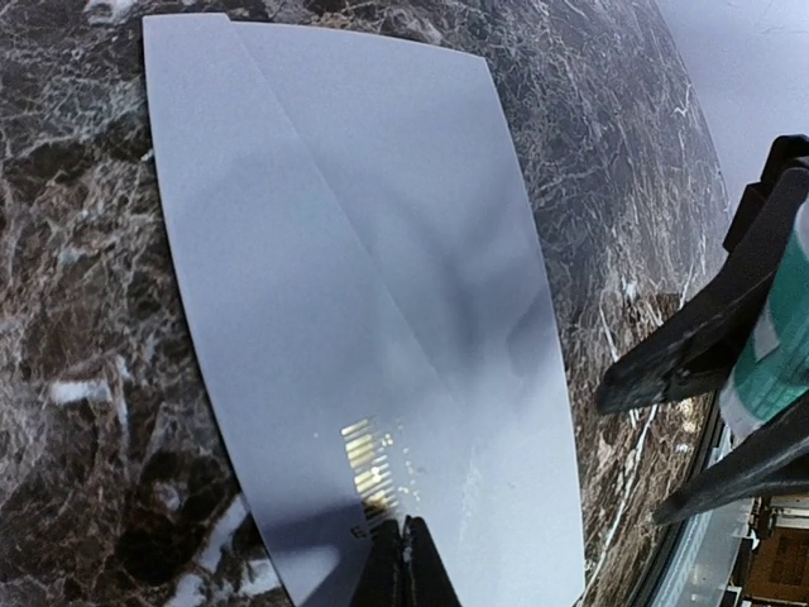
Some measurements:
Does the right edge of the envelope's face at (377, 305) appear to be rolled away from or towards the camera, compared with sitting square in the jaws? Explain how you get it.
Normal (right, down, forward): [0.61, -0.08, -0.79]
Line between the fingertips: [1.00, -0.02, 0.01]
Result: Away from the camera
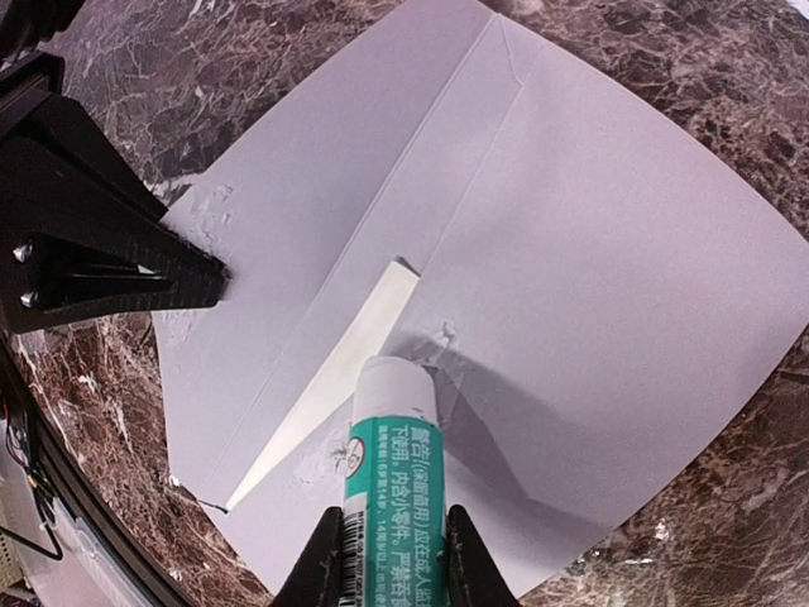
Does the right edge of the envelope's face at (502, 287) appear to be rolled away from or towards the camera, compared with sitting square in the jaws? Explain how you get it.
Normal (right, down, forward): [-0.41, 0.05, -0.91]
Line between the fingertips: [1.00, -0.01, 0.02]
Result: Towards the camera
